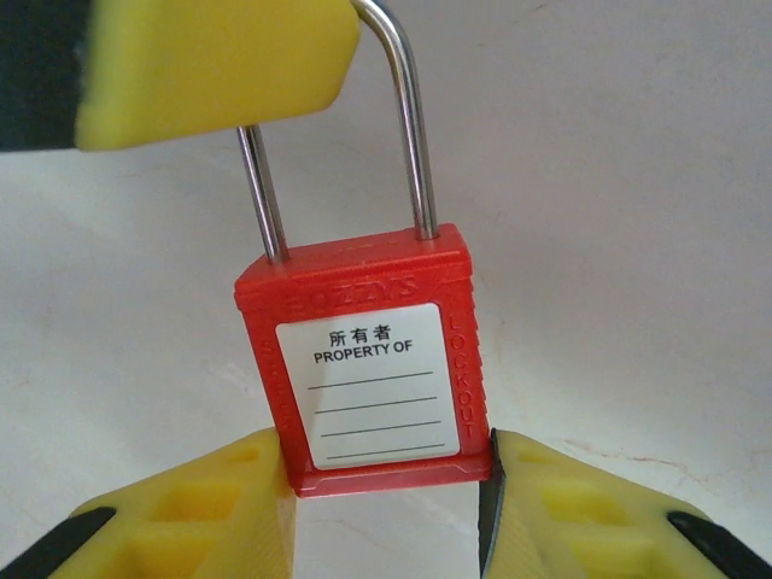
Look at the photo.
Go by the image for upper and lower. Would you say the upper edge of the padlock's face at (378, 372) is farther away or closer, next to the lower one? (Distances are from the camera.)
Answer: Closer.
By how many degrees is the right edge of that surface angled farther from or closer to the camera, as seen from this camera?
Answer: 2 degrees closer.
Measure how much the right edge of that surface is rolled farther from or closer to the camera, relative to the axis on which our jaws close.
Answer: 1 degree closer.
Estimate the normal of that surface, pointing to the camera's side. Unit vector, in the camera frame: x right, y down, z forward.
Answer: (-0.01, 0.33, -0.94)
